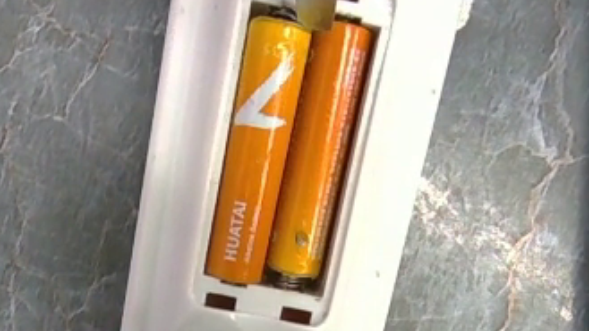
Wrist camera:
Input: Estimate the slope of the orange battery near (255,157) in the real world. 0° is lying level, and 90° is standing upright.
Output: 1 degree
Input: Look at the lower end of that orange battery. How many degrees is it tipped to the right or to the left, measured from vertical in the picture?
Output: 10 degrees to the left
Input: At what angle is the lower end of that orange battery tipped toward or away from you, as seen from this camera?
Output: 6 degrees toward me
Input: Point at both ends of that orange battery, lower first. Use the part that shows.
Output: (232,283) and (280,19)
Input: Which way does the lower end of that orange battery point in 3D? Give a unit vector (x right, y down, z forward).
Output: [-0.18, 0.98, -0.09]
